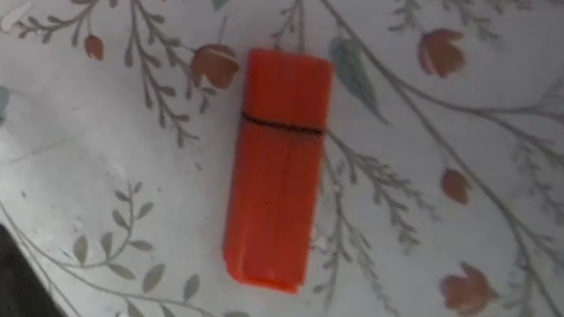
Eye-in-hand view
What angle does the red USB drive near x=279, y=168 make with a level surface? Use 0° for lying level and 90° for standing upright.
0 deg
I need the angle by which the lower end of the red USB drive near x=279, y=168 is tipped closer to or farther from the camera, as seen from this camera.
farther by 13 deg
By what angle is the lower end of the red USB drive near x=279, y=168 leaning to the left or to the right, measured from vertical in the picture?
left by 8 deg
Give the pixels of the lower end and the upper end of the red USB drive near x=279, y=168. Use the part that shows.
x=262, y=291 and x=294, y=53
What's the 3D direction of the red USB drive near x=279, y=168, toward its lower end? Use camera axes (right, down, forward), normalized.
x=-0.20, y=0.96, z=0.21
